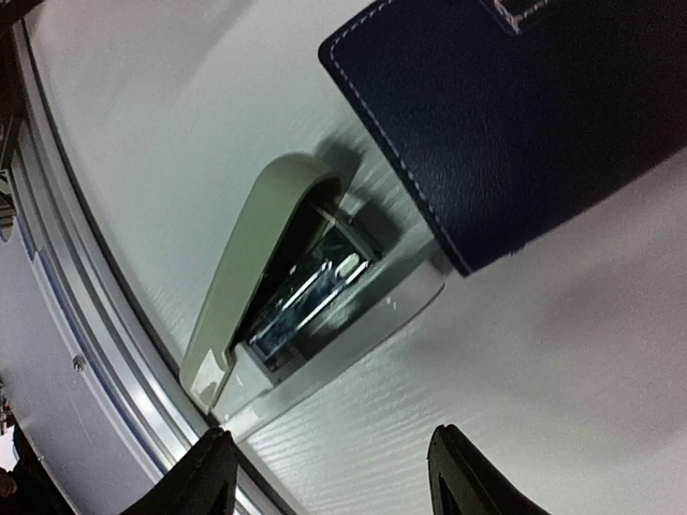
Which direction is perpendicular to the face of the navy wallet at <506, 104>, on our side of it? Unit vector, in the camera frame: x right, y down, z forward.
(-0.35, 0.26, -0.90)

